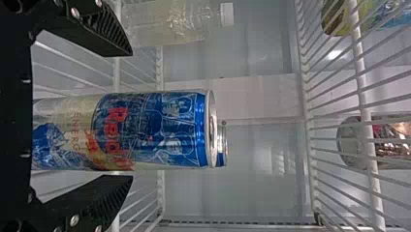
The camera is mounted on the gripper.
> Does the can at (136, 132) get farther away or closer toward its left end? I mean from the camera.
farther away
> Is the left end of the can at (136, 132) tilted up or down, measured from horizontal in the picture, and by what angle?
down by 3 degrees
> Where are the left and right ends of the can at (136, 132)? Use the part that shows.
(32, 137) and (217, 128)
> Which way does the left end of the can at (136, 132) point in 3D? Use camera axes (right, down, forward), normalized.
x=-1.00, y=0.05, z=0.07
